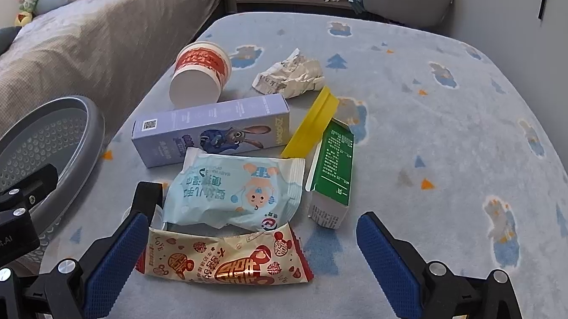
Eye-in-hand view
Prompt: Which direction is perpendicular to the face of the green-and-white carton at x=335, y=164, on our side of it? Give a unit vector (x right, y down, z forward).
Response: x=0.44, y=-0.52, z=-0.74

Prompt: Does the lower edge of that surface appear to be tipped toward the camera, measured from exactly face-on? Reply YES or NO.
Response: YES

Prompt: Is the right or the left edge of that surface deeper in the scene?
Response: The right edge

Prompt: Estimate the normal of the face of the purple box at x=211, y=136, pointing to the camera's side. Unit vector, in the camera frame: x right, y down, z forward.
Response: x=0.25, y=0.72, z=-0.65

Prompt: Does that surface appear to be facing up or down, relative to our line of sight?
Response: Down

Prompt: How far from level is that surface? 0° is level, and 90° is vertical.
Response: 88 degrees

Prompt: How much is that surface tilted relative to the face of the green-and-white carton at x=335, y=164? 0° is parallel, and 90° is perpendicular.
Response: 77 degrees

